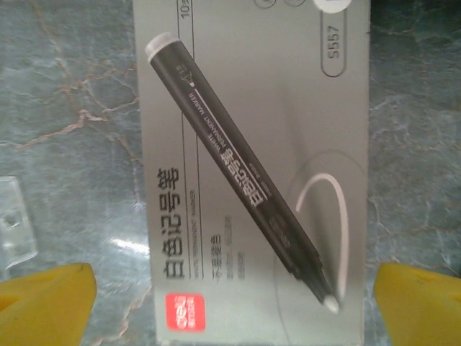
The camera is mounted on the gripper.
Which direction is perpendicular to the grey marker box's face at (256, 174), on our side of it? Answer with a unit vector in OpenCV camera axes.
(-0.06, 0.12, -0.99)
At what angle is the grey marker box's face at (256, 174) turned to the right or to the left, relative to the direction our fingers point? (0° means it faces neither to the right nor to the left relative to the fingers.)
3 degrees to the left
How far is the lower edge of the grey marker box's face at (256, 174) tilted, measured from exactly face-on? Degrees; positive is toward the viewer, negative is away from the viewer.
-7
